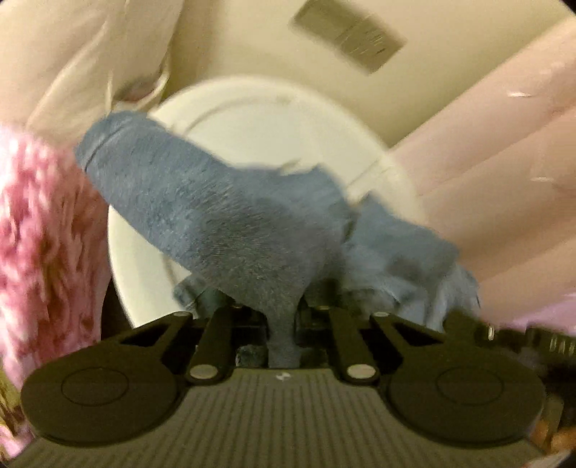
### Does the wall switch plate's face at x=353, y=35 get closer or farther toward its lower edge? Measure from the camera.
farther

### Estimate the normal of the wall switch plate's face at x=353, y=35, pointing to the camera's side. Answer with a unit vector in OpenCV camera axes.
(-0.07, 0.87, -0.48)

